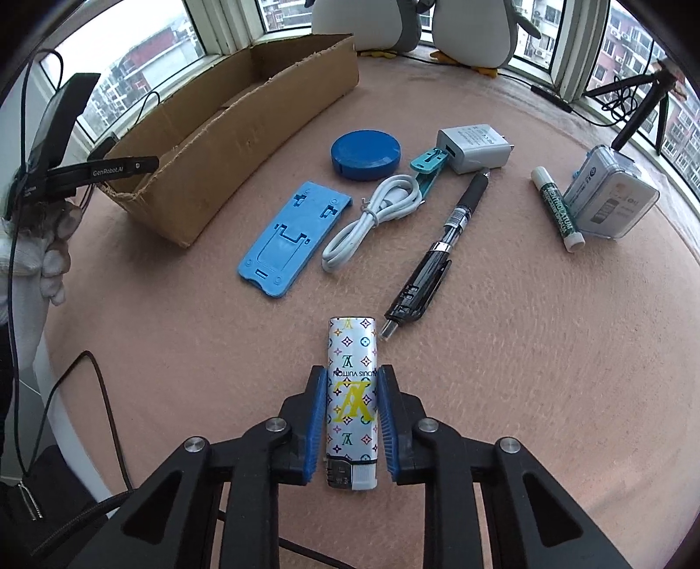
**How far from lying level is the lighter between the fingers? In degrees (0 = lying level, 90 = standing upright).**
1 deg

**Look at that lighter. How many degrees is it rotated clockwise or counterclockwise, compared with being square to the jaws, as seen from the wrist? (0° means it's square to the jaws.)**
1 deg clockwise

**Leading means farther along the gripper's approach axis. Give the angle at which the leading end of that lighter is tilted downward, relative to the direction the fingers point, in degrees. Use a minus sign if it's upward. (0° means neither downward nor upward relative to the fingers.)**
-54

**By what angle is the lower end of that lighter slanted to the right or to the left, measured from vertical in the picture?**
1 deg to the left

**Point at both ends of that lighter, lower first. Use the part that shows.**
(351, 490) and (353, 317)

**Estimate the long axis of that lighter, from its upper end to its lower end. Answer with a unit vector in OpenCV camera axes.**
[-0.01, 0.90, -0.43]

